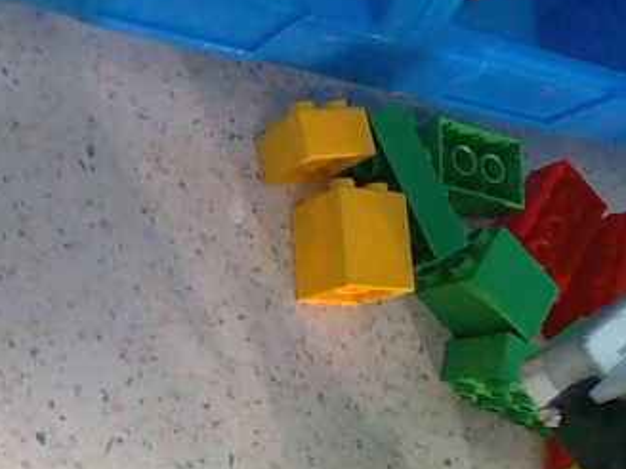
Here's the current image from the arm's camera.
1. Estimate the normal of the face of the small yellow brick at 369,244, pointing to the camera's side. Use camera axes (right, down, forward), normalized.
x=0.58, y=-0.25, z=-0.78
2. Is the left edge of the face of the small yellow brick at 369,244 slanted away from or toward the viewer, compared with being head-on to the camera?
Toward the viewer.
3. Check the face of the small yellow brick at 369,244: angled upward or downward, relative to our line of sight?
Upward.
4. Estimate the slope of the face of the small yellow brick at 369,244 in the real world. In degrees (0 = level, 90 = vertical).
1 degree.
